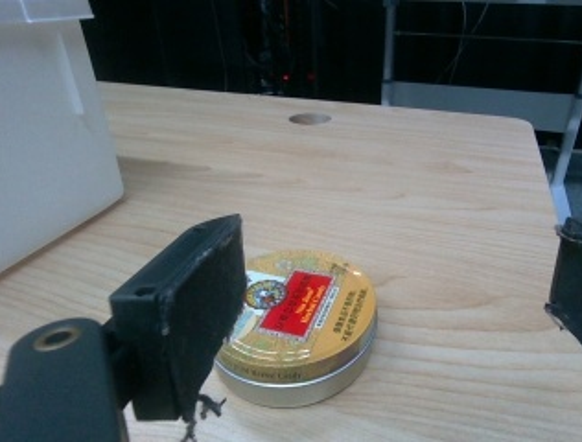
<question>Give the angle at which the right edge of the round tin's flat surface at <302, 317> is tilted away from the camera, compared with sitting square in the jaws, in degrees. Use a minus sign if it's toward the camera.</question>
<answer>1</answer>
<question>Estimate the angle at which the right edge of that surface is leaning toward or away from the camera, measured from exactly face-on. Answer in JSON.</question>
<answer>{"direction": "toward", "degrees": 5}</answer>
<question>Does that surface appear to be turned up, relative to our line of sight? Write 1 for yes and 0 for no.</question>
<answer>1</answer>
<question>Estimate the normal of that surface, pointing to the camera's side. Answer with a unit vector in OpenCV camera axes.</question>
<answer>x=-0.07, y=-0.86, z=-0.51</answer>
